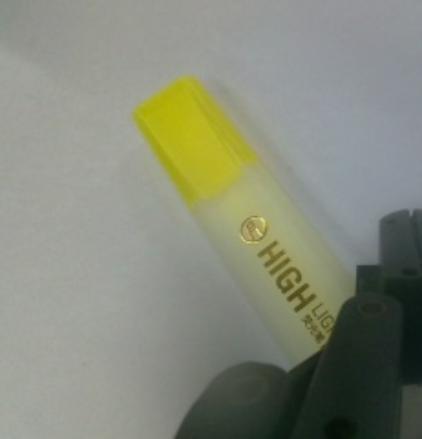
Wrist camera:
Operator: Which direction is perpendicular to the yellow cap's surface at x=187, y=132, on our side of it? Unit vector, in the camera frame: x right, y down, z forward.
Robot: [-0.47, -0.22, -0.85]
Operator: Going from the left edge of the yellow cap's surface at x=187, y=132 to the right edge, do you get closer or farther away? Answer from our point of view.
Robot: Closer
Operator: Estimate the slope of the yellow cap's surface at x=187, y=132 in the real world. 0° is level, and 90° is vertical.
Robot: 3°
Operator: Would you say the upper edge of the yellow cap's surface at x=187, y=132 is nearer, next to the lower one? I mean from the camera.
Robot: No
